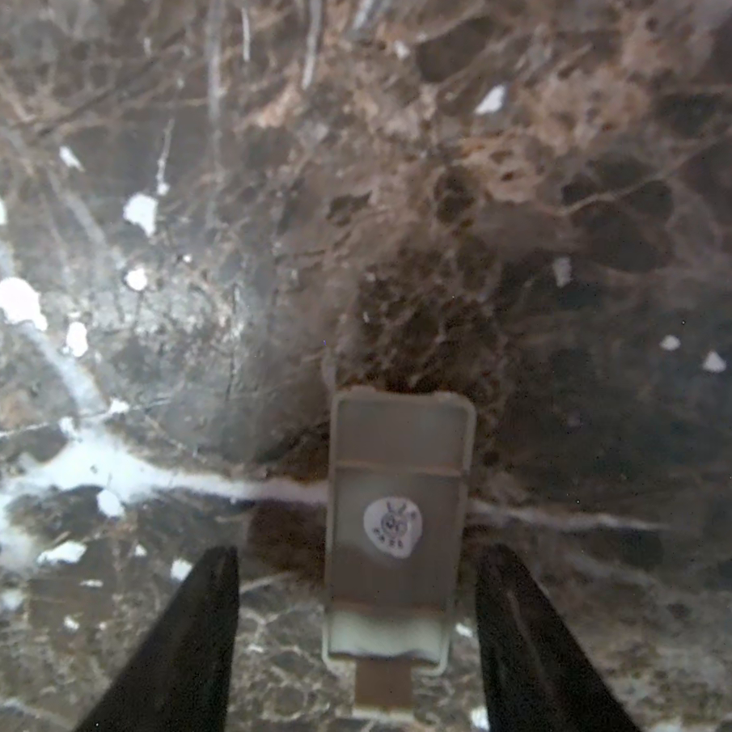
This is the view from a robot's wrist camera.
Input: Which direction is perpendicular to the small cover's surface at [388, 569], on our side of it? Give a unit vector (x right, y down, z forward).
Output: (-0.04, 0.36, -0.93)
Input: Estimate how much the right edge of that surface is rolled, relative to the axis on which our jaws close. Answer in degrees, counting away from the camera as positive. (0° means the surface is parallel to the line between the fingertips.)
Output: -4
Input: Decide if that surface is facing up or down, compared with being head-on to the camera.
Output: Down
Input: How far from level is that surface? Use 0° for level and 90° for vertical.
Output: 5 degrees
